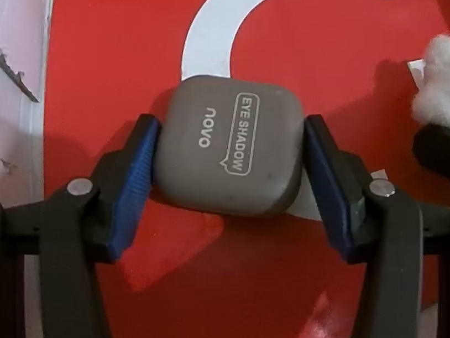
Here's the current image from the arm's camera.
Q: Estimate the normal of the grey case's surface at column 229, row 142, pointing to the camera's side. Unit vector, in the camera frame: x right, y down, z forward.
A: (0.06, -0.30, -0.95)
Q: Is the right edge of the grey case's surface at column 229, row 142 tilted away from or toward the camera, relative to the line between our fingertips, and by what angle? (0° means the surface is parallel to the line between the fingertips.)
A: away by 3°
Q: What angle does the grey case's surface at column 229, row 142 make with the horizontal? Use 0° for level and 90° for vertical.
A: 6°
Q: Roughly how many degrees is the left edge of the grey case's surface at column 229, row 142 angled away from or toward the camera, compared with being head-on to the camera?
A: toward by 4°
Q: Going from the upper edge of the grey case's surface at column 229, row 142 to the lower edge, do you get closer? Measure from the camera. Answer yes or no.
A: yes
